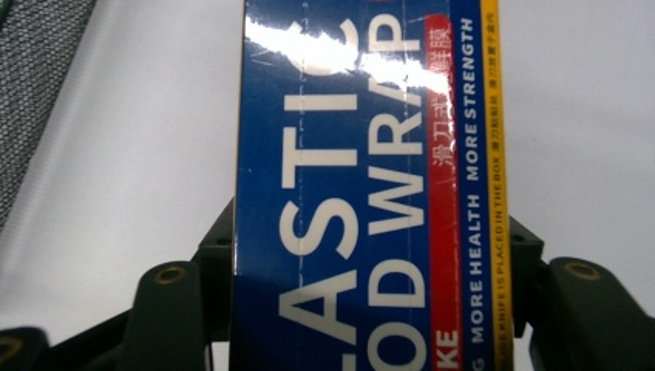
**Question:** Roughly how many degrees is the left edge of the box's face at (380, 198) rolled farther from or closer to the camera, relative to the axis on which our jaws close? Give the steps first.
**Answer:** Normal (right, down, forward): (-0.05, -0.09, -0.99)
Line between the fingertips: (1.00, 0.01, 0.01)
Result: Farther by 3 deg

